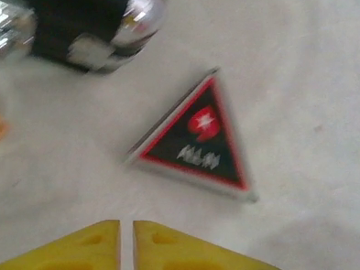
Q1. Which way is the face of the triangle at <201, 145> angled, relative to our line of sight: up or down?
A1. Up.

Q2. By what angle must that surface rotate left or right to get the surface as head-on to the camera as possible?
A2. Turn it 30° left.

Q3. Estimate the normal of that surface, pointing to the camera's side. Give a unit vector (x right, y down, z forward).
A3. x=0.45, y=-0.16, z=-0.88

